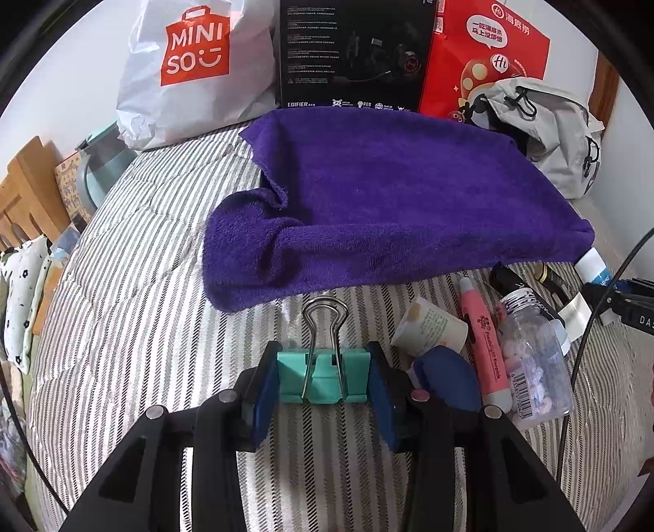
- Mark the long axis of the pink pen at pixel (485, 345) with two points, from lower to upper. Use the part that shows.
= (499, 415) and (463, 277)
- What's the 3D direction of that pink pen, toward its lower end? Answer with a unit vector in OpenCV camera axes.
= x=0.03, y=0.78, z=-0.62
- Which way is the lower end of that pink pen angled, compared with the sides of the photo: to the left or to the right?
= To the right
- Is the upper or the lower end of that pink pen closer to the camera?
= The lower end
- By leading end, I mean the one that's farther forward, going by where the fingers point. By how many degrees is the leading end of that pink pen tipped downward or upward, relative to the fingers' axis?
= Upward by 40 degrees
